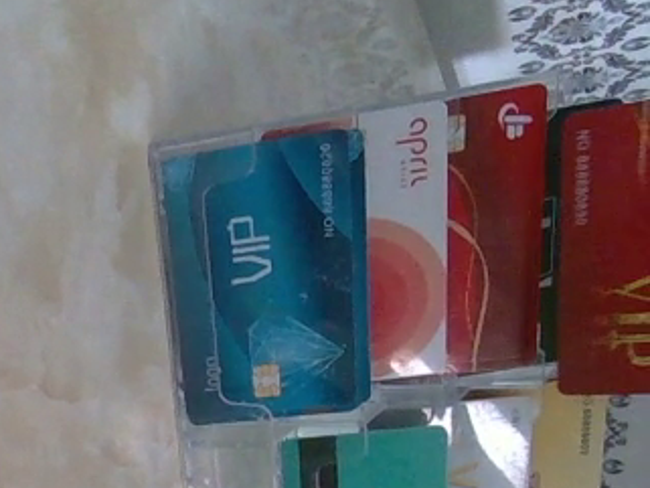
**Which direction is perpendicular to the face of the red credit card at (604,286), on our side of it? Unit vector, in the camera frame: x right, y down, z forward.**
[-0.12, 0.02, -0.99]

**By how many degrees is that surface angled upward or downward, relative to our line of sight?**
Down by 5 degrees.

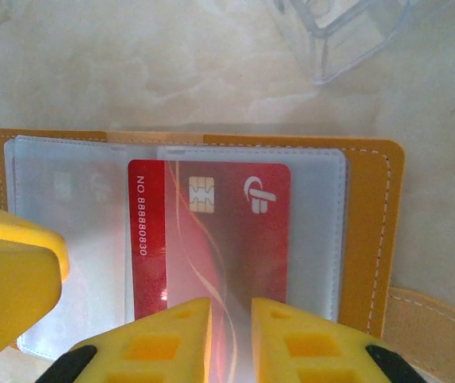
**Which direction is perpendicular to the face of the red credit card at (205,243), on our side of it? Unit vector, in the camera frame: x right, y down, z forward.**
[-0.38, 0.13, -0.92]

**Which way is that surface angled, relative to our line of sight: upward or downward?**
Down.

